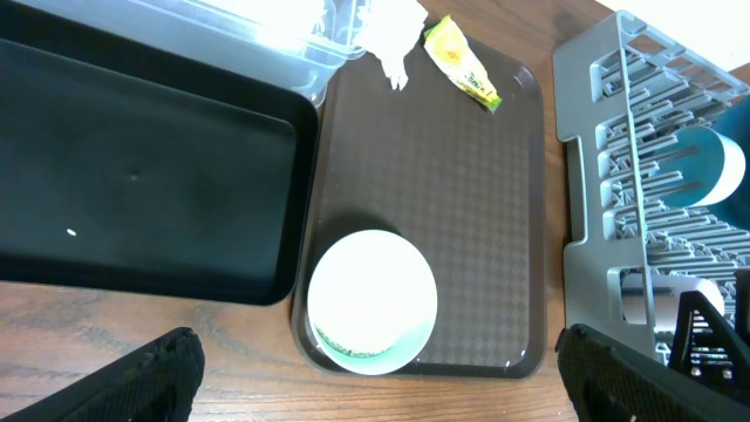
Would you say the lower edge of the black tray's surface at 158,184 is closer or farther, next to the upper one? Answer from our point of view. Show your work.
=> Normal (right, down, forward): (0.42, -0.20, -0.89)
Result: closer
